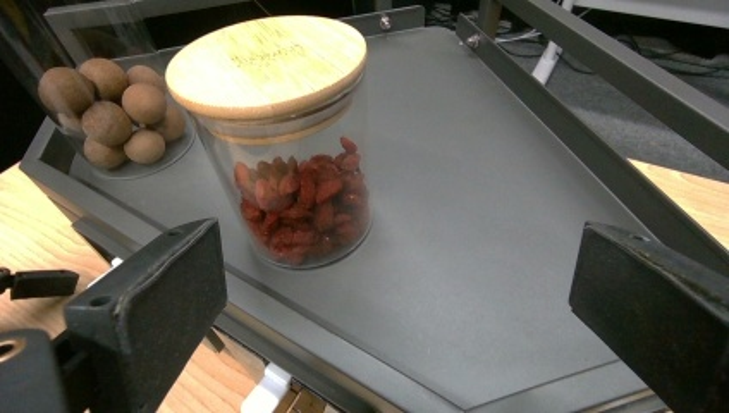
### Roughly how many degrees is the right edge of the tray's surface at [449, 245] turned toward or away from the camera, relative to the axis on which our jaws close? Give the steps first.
Normal (right, down, forward): x=-0.05, y=-0.66, z=-0.75
Line between the fingertips: x=1.00, y=0.01, z=0.01
Result: toward by 4°

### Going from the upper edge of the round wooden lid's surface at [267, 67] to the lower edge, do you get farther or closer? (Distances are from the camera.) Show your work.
Normal (right, down, forward): x=-0.06, y=-0.68, z=-0.73
Result: closer

